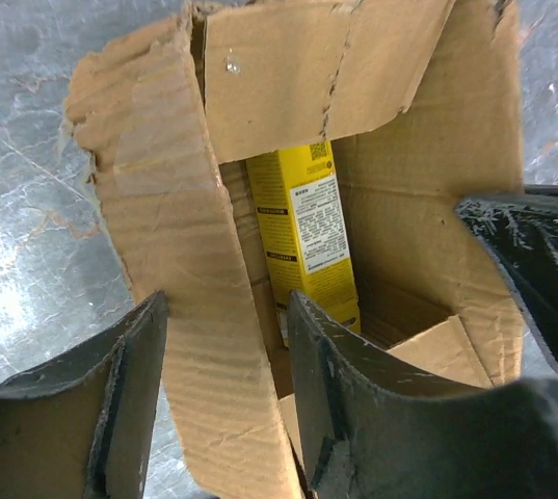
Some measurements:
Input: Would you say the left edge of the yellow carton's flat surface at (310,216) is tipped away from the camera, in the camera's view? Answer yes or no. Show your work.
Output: Normal (right, down, forward): (0.47, 0.19, -0.86)
Result: no
